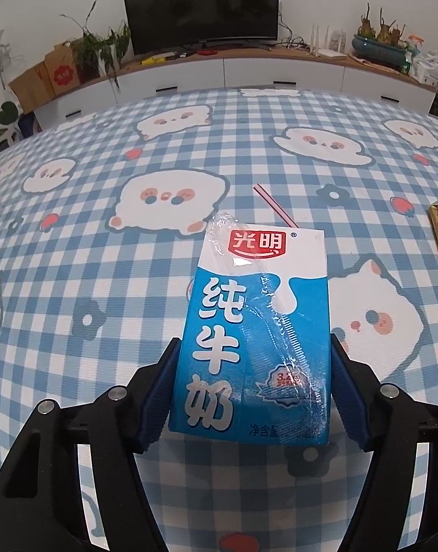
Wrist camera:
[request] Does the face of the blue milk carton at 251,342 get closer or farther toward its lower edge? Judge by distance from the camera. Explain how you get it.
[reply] Normal (right, down, forward): (-0.09, -0.52, -0.85)
Result: Closer.
